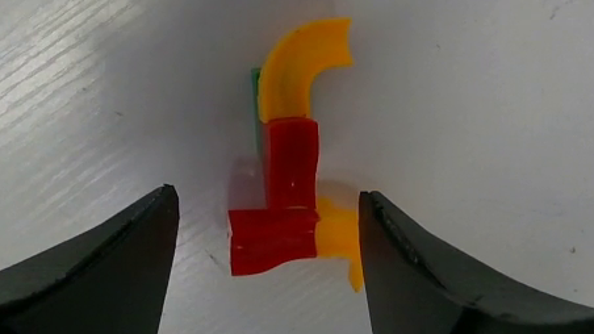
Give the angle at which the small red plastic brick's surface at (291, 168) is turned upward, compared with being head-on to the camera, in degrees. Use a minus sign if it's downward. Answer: -29
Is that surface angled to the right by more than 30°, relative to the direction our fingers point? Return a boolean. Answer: false
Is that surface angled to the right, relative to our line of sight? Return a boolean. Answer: true
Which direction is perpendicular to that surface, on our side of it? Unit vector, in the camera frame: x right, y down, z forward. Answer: [0.30, 0.46, -0.83]
